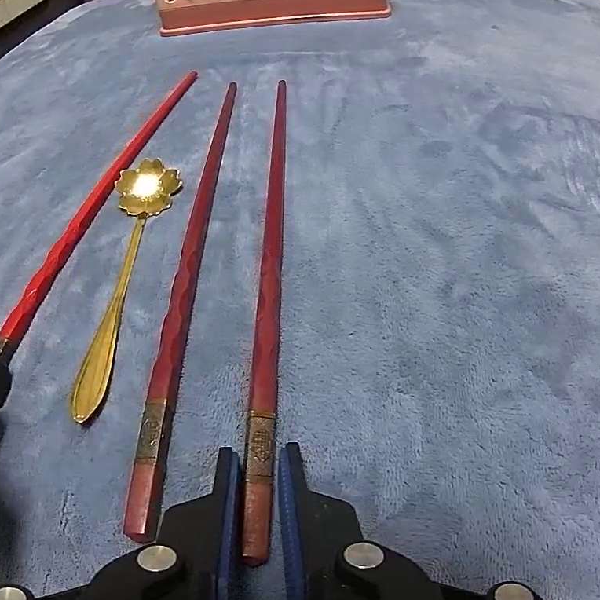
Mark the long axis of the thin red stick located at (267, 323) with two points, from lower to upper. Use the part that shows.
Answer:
(251, 565) and (282, 81)
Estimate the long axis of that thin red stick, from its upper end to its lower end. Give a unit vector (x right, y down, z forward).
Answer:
[-0.01, 0.76, -0.64]
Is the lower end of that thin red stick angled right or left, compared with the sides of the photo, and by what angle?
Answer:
4° left
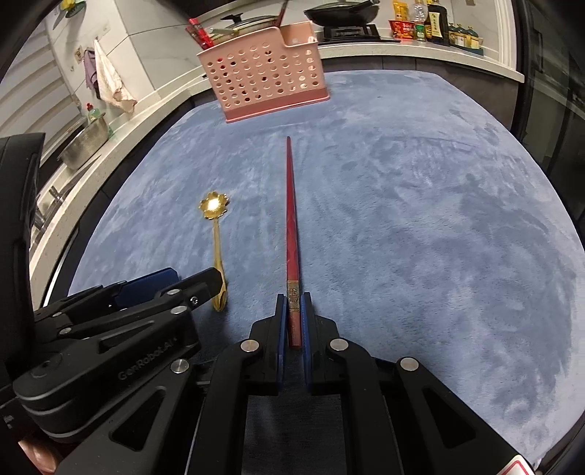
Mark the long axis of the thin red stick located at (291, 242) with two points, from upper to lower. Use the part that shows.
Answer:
(289, 136) and (295, 348)
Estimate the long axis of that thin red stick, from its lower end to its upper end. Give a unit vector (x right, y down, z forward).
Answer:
[-0.02, -0.76, 0.65]
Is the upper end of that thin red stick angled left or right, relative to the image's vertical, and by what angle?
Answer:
2° left
